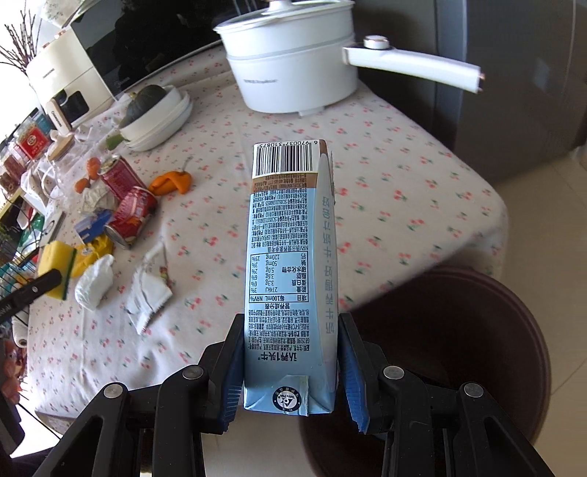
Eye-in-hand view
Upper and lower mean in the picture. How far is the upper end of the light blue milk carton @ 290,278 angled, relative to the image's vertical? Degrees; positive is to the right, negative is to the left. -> 0
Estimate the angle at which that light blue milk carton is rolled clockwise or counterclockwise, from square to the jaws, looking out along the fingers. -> CCW by 1 degree
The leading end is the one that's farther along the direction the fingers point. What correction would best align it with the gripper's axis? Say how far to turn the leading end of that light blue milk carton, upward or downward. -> turn it down by 62 degrees
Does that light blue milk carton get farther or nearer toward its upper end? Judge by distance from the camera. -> farther
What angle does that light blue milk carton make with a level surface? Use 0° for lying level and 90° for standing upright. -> 17 degrees
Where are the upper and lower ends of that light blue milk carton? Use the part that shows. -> 290,139 and 291,415
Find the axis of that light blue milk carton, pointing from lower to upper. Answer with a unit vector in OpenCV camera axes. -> x=-0.01, y=-0.97, z=0.26
